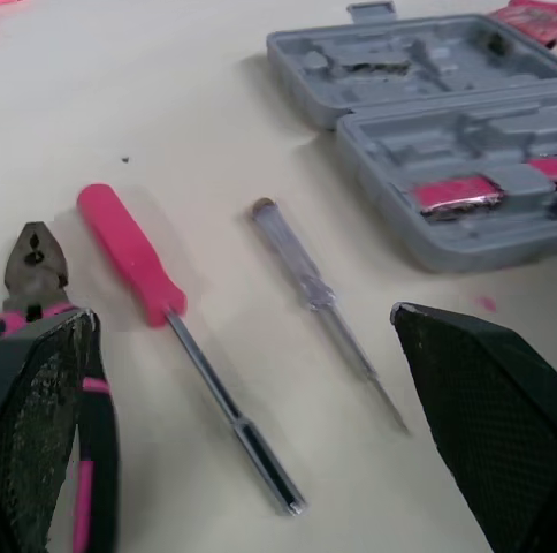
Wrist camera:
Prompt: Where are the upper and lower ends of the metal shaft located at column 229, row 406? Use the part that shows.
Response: column 168, row 312 and column 299, row 513

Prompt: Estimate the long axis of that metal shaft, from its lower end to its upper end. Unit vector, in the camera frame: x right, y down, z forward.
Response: x=-0.59, y=-0.68, z=0.43

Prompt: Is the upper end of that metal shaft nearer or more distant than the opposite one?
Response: More distant

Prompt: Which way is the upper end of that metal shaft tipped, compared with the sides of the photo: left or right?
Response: Left

